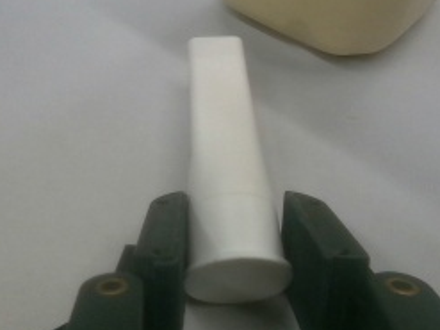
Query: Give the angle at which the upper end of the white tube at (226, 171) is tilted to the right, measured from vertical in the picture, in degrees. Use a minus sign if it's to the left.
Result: -5
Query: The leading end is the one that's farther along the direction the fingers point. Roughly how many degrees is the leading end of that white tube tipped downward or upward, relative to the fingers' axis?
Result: Upward by 37 deg
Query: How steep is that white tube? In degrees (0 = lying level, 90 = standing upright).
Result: 3 deg
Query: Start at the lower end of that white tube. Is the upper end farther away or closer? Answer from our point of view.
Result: Farther away
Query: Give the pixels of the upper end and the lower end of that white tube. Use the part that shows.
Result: (214, 35) and (238, 302)
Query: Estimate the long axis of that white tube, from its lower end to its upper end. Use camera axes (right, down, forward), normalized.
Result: x=-0.06, y=-0.77, z=0.64
